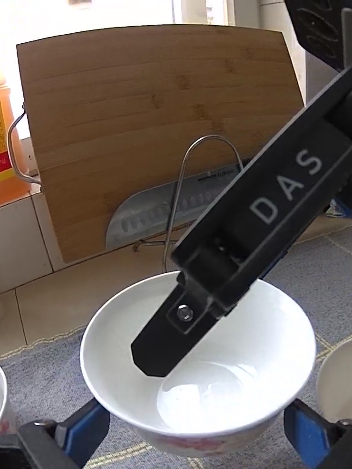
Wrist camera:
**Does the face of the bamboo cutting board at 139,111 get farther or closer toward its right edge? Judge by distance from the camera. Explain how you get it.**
Normal (right, down, forward): (0.38, -0.01, -0.93)
Result: Farther

